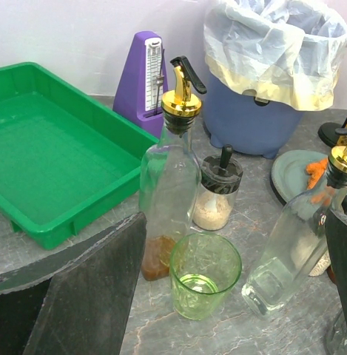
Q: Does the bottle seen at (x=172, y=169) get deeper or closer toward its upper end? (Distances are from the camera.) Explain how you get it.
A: Ends: upper (x=189, y=57); lower (x=156, y=280)
Axis, lower to upper (right, down, forward): [0.12, -0.79, -0.60]
Result: Closer
